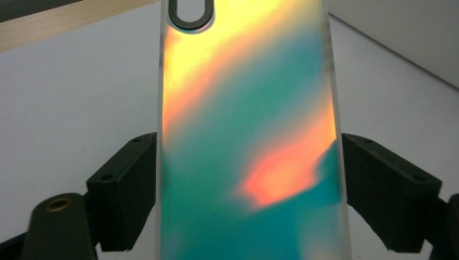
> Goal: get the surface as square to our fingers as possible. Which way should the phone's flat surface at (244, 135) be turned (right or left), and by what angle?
turn it left by 2 deg
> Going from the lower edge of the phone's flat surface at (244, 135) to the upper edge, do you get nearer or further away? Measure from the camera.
further away
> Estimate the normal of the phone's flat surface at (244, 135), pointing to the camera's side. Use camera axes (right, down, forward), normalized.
x=0.04, y=-0.18, z=-0.98
